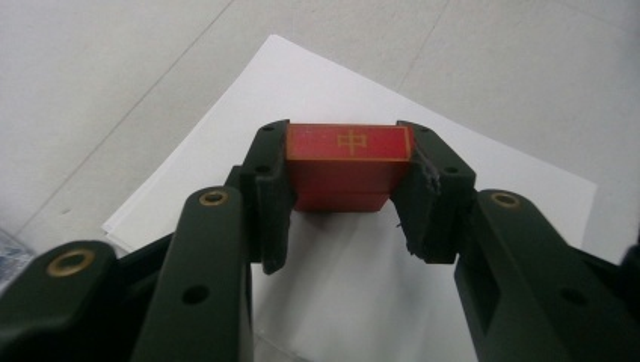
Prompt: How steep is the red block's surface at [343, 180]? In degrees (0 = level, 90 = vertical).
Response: 73 deg

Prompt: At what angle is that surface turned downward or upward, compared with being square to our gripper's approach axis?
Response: Downward by 33 deg

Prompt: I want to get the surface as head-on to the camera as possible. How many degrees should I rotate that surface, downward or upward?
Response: Turn it upward by 51 deg

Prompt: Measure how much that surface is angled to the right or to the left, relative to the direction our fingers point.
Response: To the right by 2 deg

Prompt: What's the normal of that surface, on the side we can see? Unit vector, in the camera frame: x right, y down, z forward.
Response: [0.03, 0.77, -0.64]

